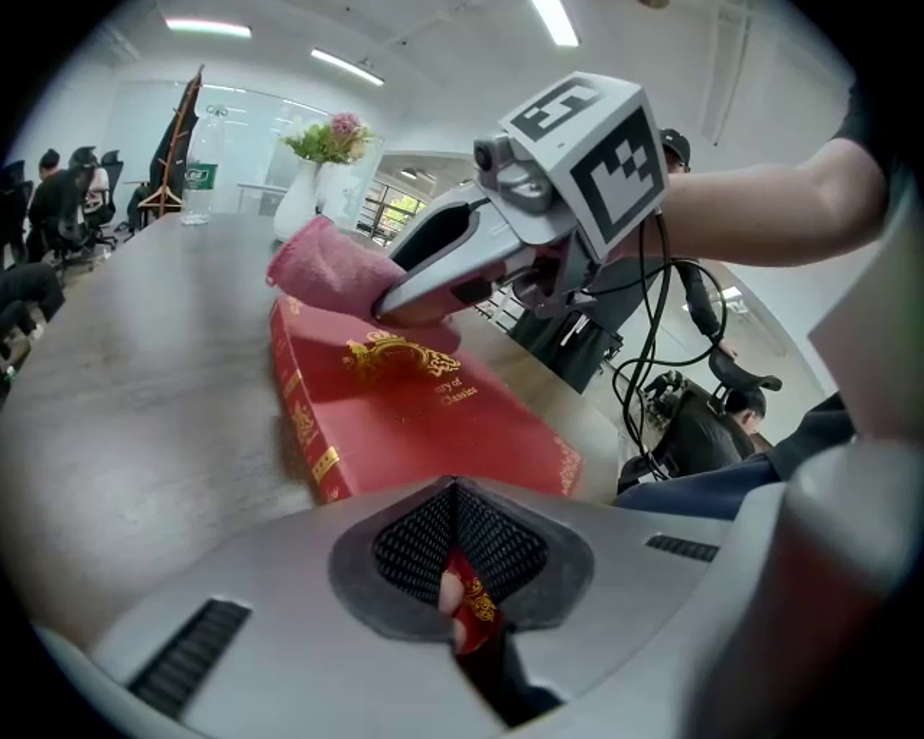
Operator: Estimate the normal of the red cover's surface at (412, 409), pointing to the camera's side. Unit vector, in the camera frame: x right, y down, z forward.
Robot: (0.43, -0.75, -0.50)
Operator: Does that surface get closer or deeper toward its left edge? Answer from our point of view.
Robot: Closer.
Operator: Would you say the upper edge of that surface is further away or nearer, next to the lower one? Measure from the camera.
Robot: Further away.
